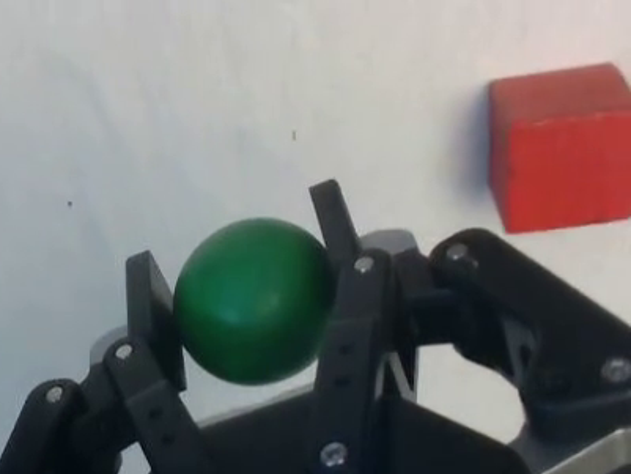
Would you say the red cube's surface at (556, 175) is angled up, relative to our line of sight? no
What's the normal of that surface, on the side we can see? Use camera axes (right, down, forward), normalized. (0.01, 0.49, -0.87)
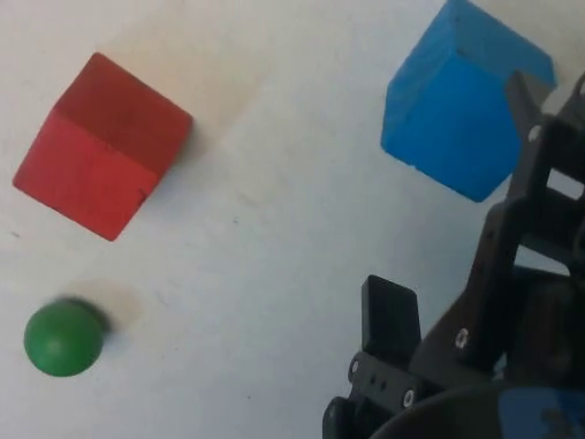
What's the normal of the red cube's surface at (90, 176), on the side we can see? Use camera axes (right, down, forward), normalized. (-0.14, 0.63, -0.76)
